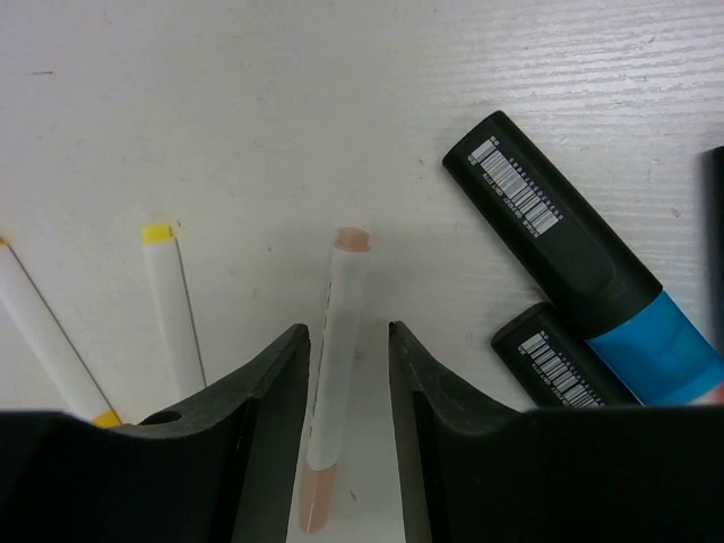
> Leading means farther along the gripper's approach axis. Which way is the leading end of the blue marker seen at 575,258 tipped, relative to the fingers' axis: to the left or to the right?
to the left
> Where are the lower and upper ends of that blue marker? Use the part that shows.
704,405 and 466,135
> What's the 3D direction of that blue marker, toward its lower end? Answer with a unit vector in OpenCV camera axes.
[0.65, 0.76, -0.07]
